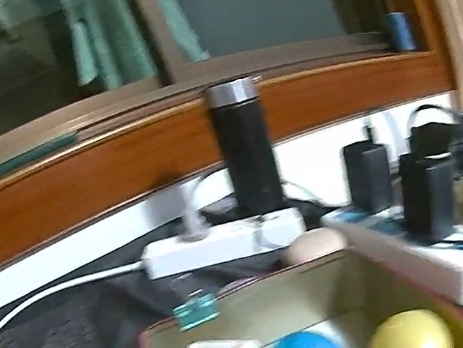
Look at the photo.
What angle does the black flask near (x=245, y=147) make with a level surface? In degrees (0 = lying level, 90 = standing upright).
88°
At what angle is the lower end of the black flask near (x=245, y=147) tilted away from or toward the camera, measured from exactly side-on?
8° away from the camera
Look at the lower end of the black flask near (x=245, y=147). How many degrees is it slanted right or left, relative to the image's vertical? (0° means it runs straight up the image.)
16° right
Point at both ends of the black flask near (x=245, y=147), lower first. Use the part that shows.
(x=263, y=214) and (x=224, y=82)
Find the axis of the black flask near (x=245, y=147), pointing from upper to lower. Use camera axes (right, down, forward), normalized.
x=0.25, y=0.95, z=0.19
